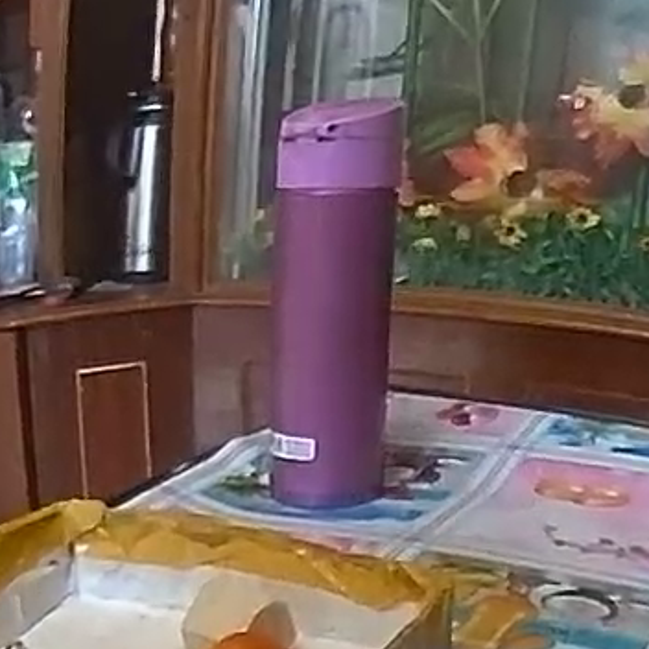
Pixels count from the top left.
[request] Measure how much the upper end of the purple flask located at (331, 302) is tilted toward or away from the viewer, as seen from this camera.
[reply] 7° toward
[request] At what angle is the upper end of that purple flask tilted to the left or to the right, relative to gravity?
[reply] 1° left
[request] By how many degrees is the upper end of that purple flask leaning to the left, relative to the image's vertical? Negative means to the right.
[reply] -3
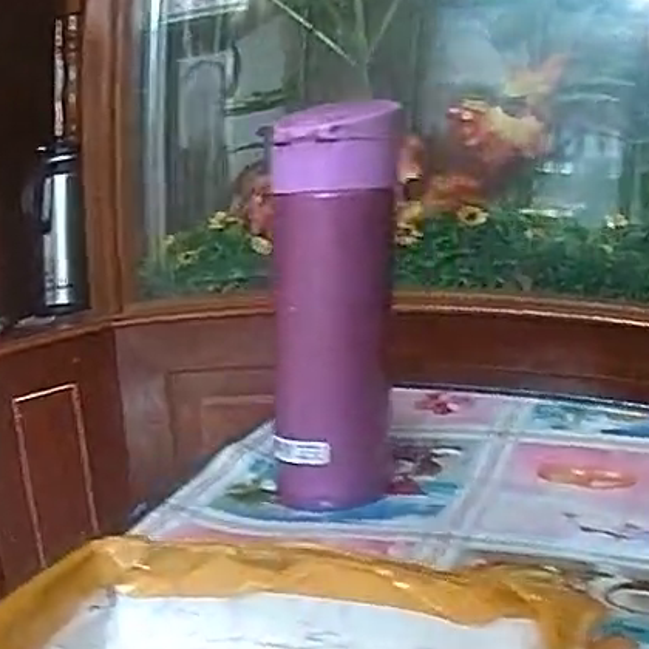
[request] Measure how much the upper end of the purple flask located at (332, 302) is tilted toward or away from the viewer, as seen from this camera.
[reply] 8° toward
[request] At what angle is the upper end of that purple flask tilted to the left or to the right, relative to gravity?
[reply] 1° right
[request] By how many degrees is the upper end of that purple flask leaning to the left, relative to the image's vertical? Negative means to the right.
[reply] -2
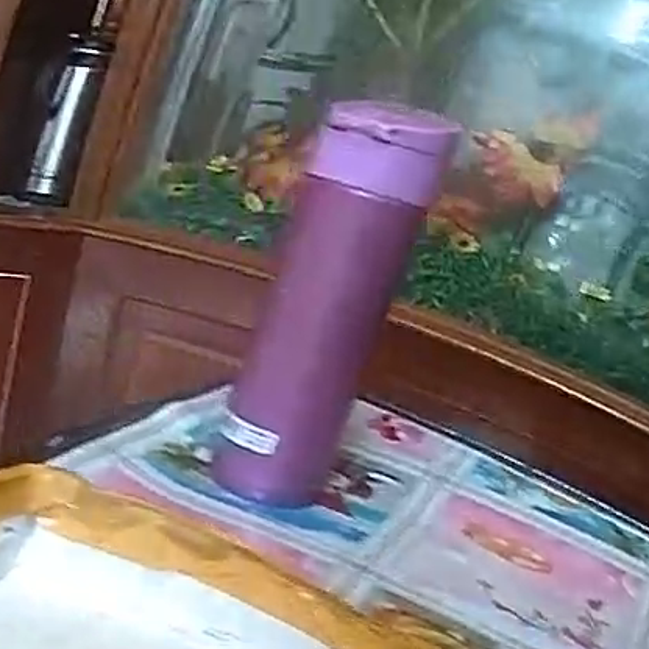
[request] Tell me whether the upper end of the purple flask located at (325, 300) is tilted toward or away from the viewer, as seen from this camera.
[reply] toward
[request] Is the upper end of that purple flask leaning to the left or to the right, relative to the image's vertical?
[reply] right
